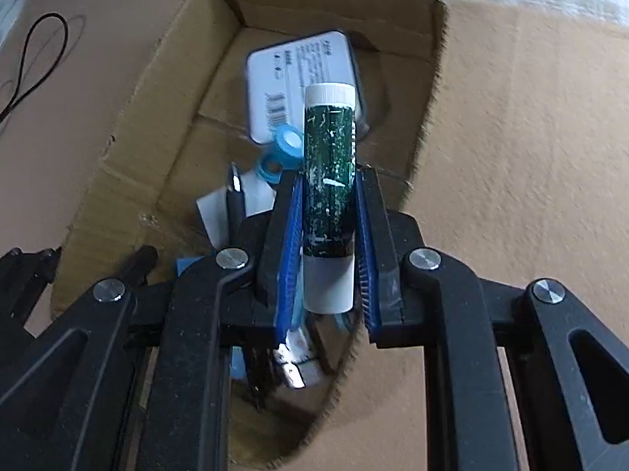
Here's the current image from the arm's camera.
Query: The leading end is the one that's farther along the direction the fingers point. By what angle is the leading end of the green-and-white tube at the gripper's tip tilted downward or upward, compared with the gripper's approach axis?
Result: up by 64°
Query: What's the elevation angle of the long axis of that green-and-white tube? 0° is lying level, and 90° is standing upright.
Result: 17°
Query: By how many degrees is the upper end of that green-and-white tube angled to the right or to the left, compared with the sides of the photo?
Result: right by 1°
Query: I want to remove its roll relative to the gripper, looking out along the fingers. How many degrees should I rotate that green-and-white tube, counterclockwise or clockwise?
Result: turn it CCW by 1°
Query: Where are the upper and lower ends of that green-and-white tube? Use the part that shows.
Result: column 330, row 83 and column 327, row 313
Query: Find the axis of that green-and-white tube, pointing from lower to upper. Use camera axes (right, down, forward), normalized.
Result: x=0.01, y=-0.98, z=-0.19
